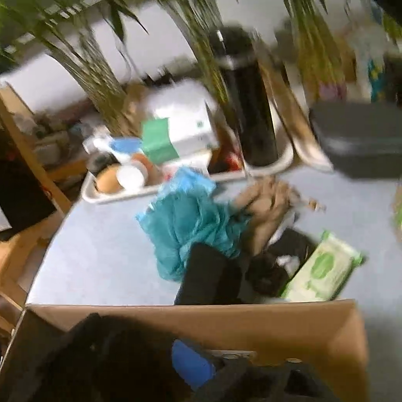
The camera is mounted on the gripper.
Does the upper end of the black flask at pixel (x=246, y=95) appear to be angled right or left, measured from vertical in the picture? Left
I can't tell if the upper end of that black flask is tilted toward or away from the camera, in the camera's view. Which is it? Toward
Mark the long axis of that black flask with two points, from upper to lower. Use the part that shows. (x=222, y=26) and (x=262, y=166)
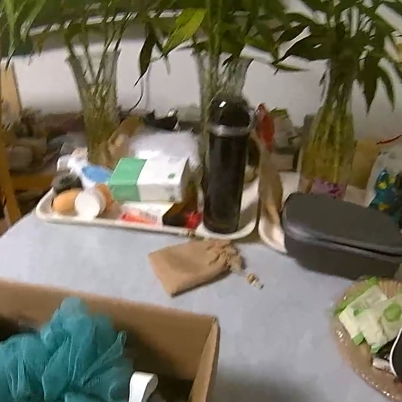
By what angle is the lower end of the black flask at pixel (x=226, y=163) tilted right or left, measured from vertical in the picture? Left by 5 degrees
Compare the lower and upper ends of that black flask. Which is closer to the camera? Upper
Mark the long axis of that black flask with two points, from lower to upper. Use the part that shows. (x=220, y=233) and (x=231, y=95)
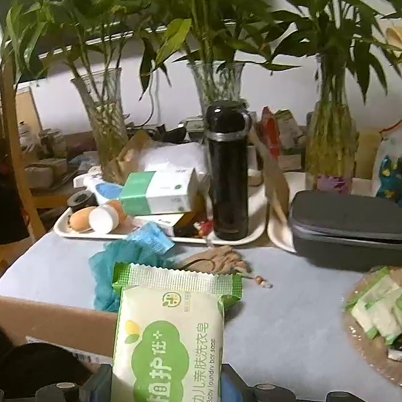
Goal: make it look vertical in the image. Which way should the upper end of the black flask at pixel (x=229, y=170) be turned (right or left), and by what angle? Turn it right by 1 degree
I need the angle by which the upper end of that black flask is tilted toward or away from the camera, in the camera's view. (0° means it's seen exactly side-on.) Toward by 26 degrees
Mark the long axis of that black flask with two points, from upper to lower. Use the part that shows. (x=227, y=101) and (x=229, y=240)
